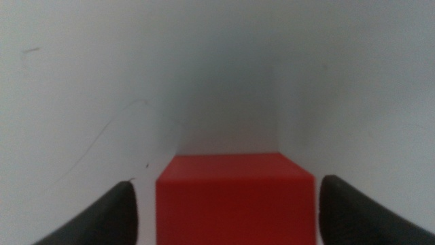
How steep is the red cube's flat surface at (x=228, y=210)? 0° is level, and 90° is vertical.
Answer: 4°
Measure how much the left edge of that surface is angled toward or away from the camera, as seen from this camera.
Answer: Toward by 4°
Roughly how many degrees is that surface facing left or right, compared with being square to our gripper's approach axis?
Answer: Right by 3°
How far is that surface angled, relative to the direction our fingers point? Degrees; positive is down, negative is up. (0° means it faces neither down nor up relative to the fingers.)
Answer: -24
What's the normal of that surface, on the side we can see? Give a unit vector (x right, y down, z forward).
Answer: x=0.03, y=-0.07, z=-1.00
